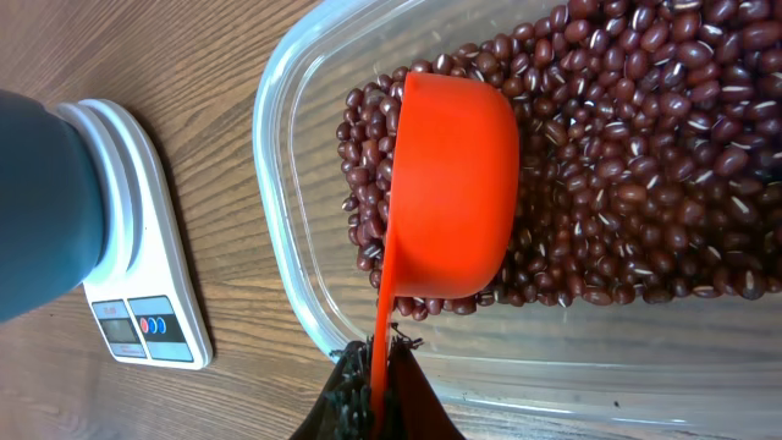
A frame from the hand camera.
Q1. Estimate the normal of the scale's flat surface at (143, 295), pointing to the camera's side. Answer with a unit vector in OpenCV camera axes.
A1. x=-0.49, y=0.26, z=-0.83

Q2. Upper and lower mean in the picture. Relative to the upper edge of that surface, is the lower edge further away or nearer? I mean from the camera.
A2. further away

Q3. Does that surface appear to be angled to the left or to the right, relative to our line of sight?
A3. left

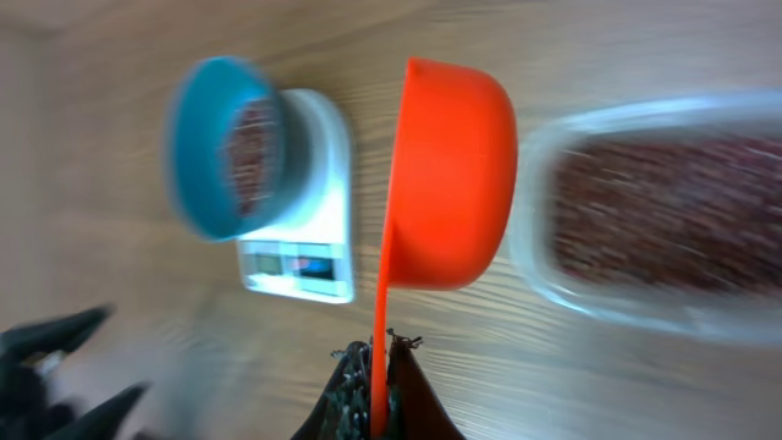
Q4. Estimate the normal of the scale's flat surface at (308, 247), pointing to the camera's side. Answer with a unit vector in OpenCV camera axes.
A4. x=-0.54, y=0.15, z=-0.83

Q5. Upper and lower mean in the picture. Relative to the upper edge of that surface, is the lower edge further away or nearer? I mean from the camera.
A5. further away

